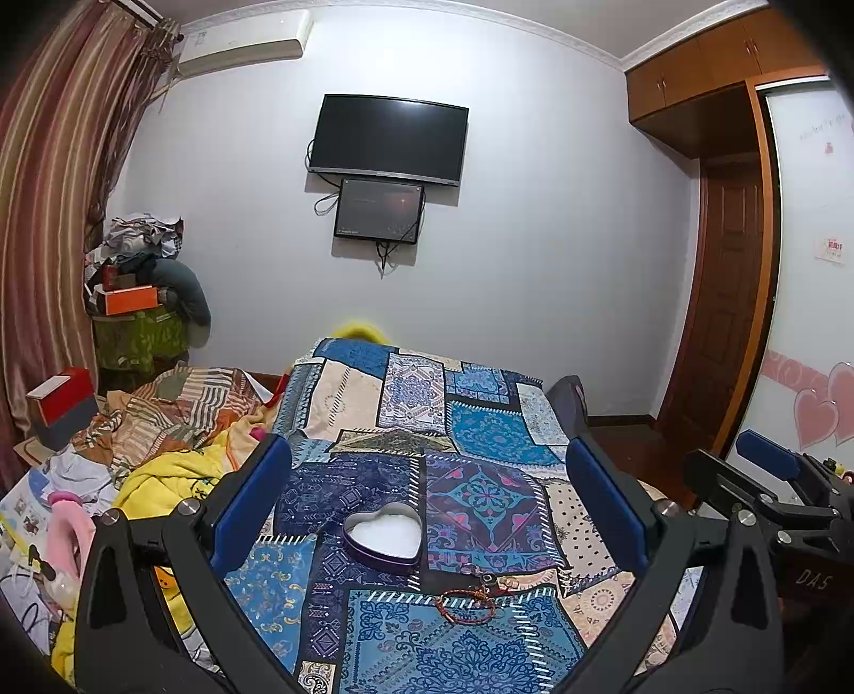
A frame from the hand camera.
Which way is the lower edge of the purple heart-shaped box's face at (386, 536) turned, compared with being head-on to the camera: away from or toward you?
toward
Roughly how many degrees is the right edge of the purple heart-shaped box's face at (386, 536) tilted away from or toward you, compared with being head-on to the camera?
away by 2 degrees
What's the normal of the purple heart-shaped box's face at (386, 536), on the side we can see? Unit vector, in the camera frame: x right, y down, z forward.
(0.09, -0.97, -0.23)
